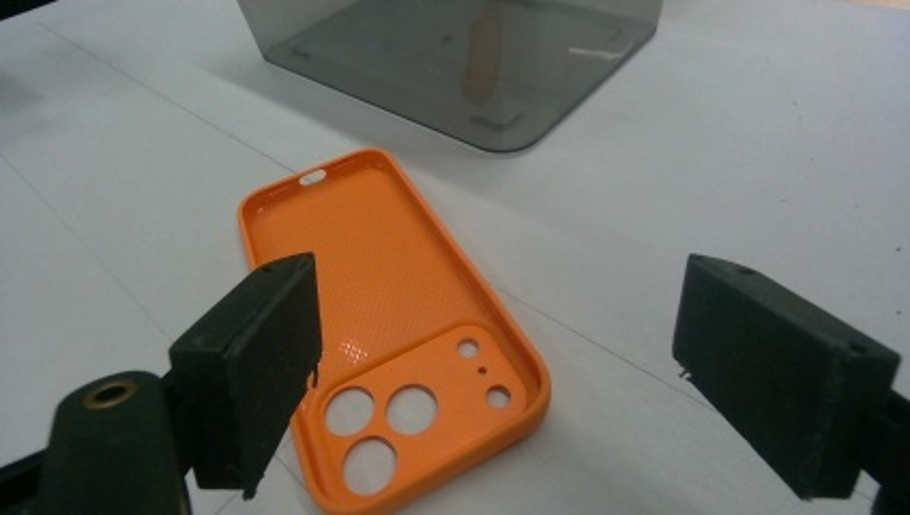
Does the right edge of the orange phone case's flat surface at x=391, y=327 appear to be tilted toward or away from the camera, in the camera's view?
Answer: toward the camera
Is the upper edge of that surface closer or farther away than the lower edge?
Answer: farther away
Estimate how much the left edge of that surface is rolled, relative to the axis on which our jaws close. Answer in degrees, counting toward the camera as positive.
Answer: -8
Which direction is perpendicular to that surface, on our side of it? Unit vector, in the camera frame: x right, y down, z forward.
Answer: [-0.13, -0.63, -0.77]
